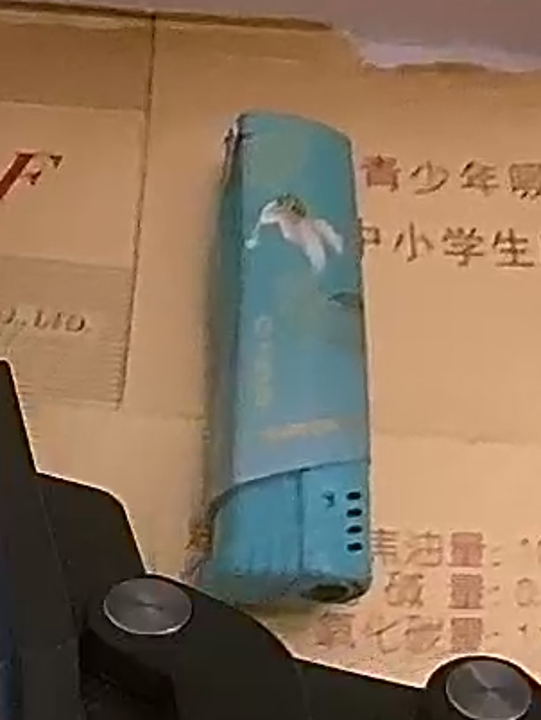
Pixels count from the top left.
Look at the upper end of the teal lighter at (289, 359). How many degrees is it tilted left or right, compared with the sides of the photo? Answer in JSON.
{"direction": "left", "degrees": 1}
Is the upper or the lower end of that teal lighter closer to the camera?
the lower end
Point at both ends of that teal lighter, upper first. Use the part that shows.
(279, 110) and (285, 607)
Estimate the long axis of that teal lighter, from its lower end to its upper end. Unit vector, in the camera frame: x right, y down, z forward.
x=-0.02, y=-0.87, z=0.50
